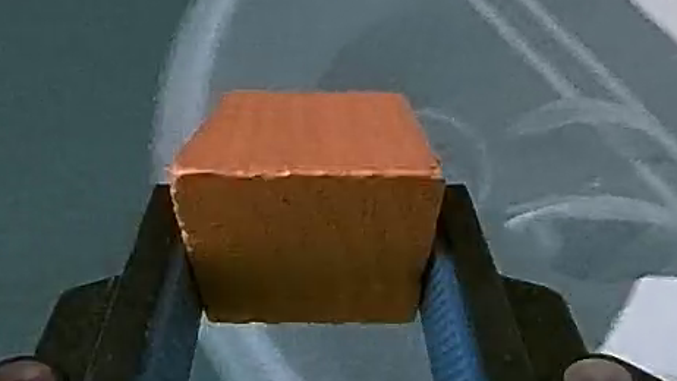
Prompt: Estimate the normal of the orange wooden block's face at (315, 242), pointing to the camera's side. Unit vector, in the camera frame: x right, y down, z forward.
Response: [0.03, 0.56, -0.83]

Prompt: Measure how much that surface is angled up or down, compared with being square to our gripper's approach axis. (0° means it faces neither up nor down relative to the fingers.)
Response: Down by 5°.

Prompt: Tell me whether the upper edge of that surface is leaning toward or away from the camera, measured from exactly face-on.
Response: Toward the camera.

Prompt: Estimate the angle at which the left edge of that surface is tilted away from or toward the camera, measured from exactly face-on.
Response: Toward the camera by 1°.

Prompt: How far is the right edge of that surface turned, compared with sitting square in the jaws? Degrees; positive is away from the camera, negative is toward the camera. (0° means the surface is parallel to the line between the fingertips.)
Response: 0

